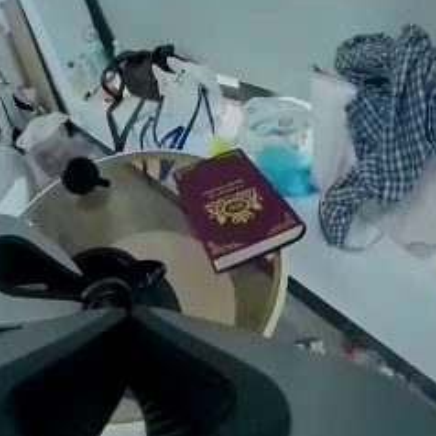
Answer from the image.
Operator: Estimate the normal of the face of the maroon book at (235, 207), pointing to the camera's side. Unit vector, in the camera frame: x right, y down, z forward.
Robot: x=-0.09, y=-0.61, z=-0.79
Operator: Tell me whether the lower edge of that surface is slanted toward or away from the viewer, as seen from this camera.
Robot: toward
